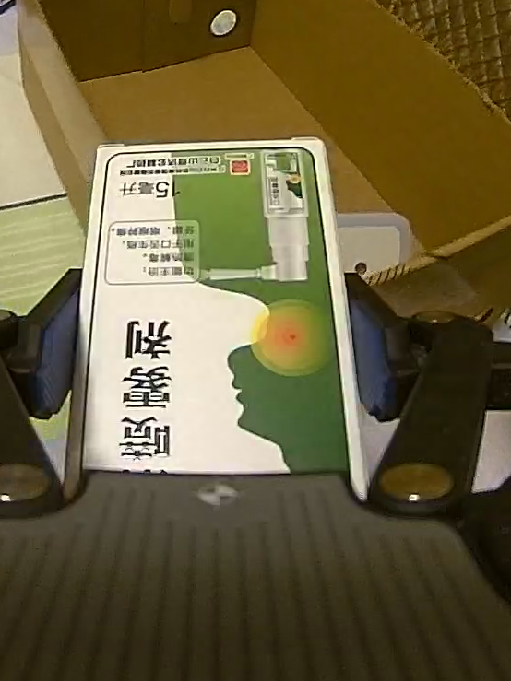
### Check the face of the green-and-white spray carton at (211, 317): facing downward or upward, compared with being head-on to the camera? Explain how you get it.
Normal (right, down, forward): x=0.01, y=-0.42, z=-0.91
Result: upward

